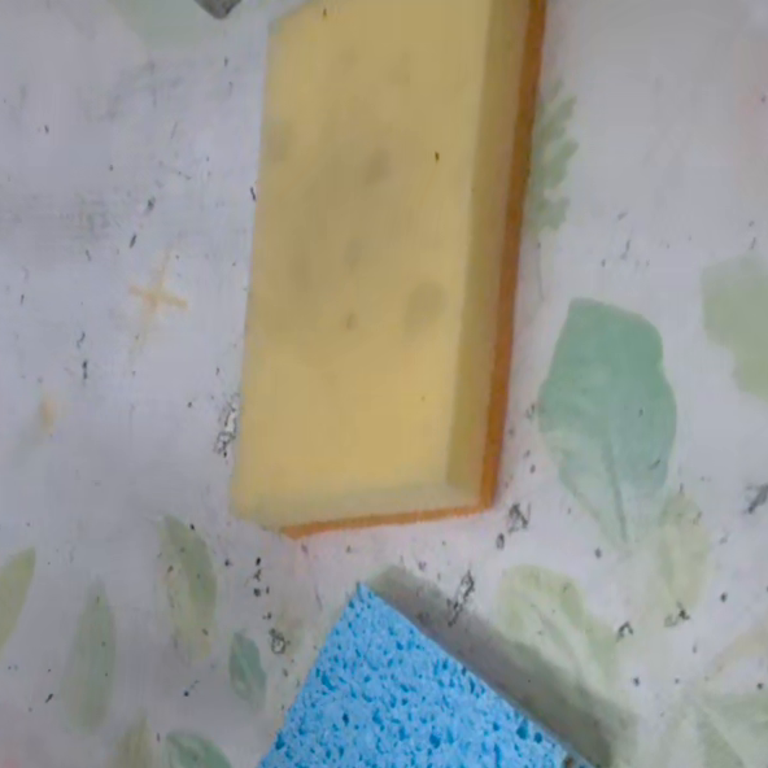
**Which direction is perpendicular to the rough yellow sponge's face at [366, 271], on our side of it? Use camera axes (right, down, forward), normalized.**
[-0.64, -0.36, -0.68]

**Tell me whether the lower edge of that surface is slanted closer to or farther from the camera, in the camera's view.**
closer to the camera

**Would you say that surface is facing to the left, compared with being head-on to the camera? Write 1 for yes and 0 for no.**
1

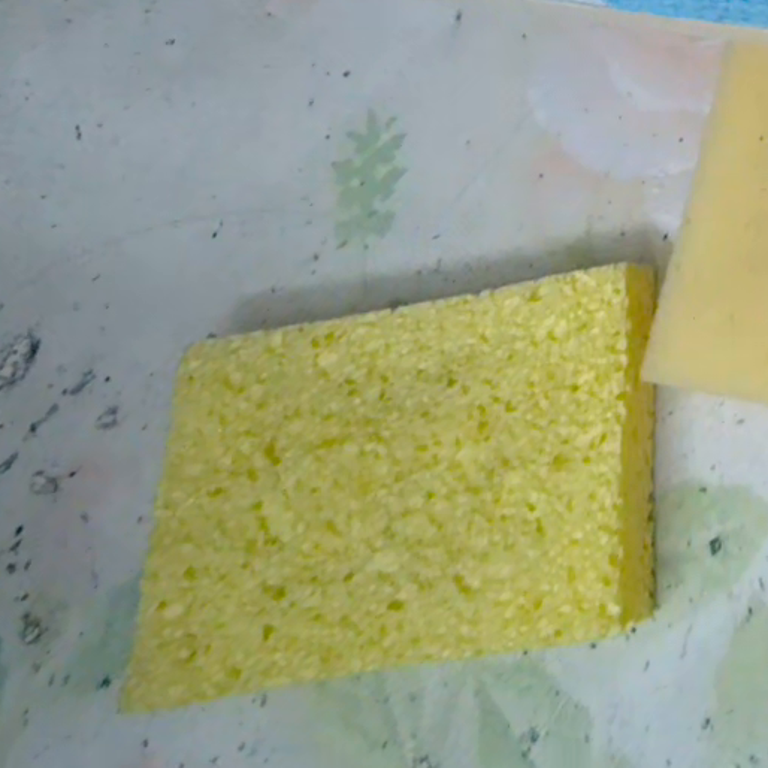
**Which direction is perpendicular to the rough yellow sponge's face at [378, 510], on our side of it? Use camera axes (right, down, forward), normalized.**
[-0.64, -0.03, -0.77]

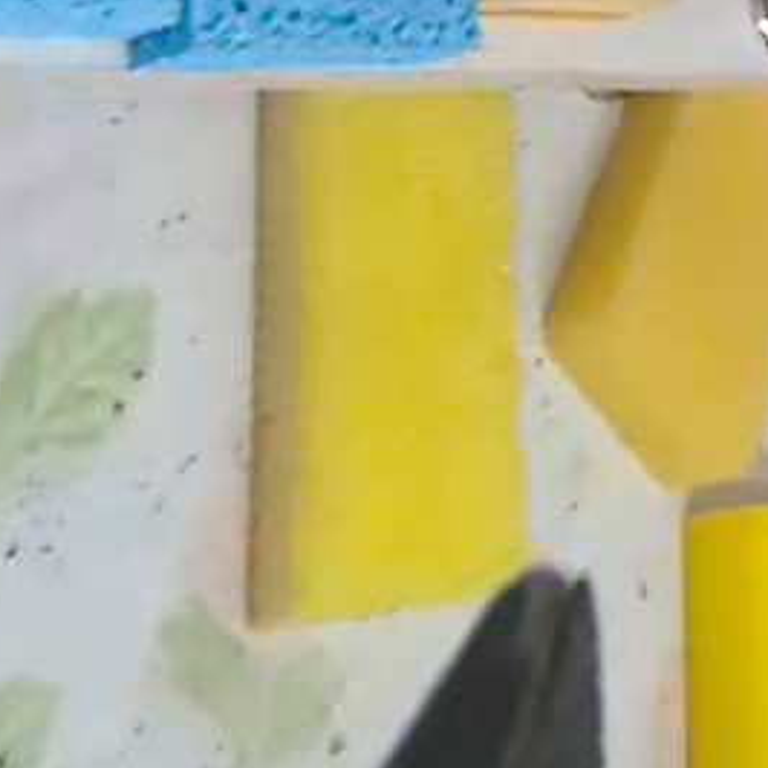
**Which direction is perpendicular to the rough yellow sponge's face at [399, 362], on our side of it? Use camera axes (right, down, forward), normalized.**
[0.69, -0.10, -0.72]

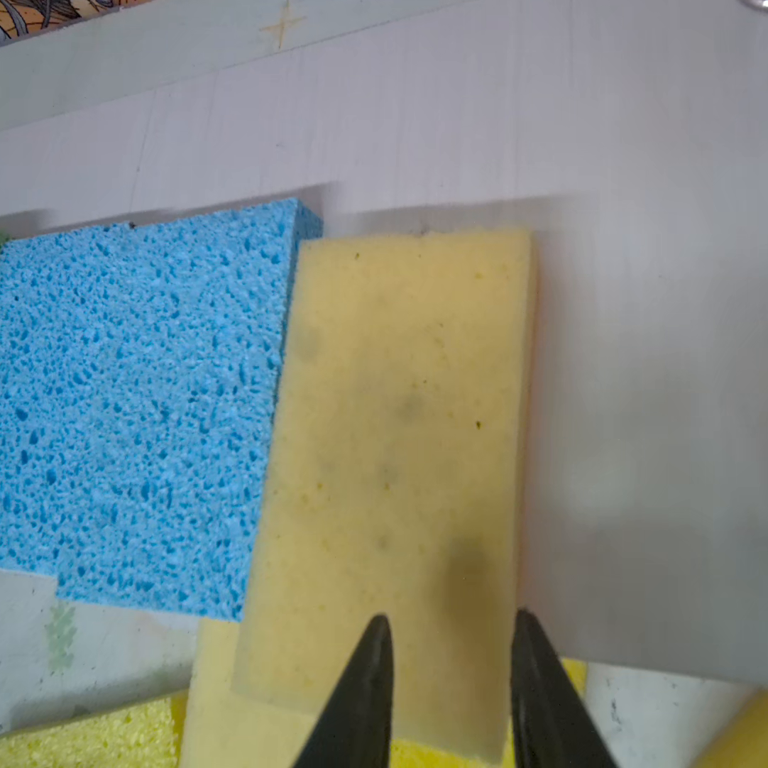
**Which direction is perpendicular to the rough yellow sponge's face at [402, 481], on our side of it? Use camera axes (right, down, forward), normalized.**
[-0.43, -0.18, -0.88]

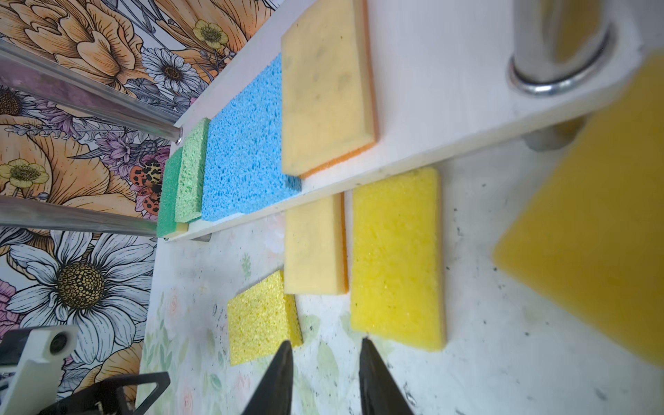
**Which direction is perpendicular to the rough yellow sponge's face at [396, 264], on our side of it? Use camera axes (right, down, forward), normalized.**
[-0.63, -0.17, -0.76]

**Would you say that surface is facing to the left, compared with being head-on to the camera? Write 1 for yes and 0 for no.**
1

